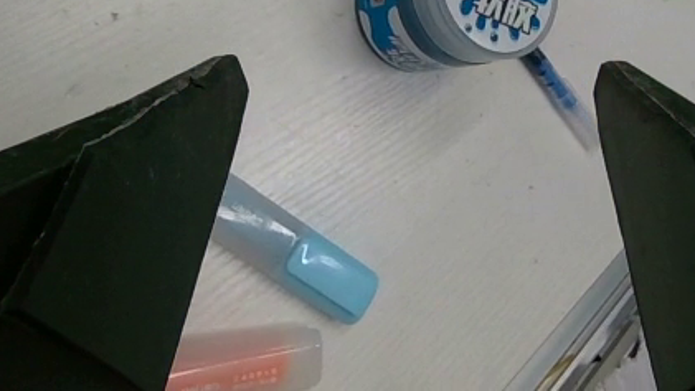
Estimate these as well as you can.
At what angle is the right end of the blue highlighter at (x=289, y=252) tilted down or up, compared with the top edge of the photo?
down by 35°

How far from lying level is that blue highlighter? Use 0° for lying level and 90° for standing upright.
5°

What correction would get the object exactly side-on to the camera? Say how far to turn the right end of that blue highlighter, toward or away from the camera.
turn it toward the camera by 17°

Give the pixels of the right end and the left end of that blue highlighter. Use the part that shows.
(x=367, y=307) and (x=212, y=197)

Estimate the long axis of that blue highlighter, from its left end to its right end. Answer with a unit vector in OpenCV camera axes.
[0.77, 0.57, 0.31]

